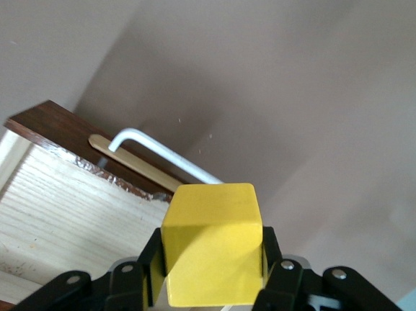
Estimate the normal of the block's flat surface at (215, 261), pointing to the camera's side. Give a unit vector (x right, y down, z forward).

(-0.07, 0.22, -0.97)

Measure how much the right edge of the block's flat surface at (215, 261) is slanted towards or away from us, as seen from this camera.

Towards us by 2°

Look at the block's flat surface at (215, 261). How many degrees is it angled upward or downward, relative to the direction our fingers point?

Downward by 3°

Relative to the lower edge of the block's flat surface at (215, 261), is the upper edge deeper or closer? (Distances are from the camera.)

Closer

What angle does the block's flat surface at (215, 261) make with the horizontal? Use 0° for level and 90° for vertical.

15°

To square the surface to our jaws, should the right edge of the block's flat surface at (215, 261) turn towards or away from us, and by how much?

0°

